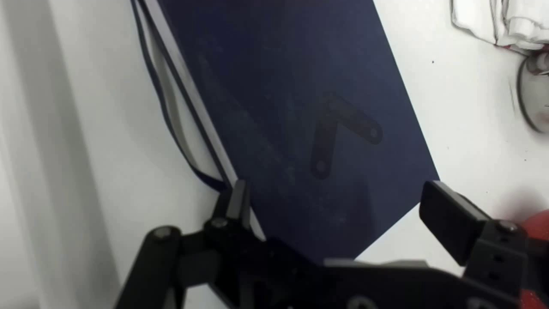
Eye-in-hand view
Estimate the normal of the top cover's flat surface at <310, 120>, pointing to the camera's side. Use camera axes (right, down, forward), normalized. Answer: [0.47, -0.08, -0.88]
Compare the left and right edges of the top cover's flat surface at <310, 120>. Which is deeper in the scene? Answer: the right edge
